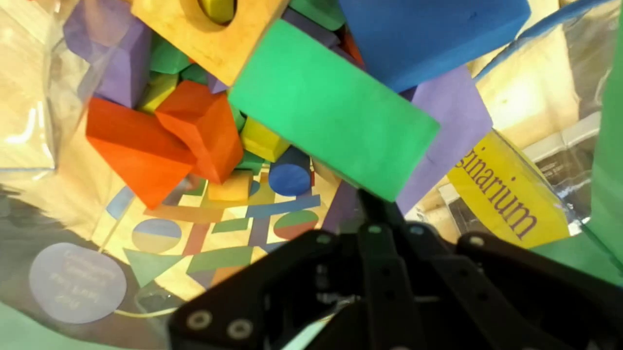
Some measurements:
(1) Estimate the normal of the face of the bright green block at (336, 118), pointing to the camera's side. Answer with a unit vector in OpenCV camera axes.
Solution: (-0.03, 0.06, -1.00)
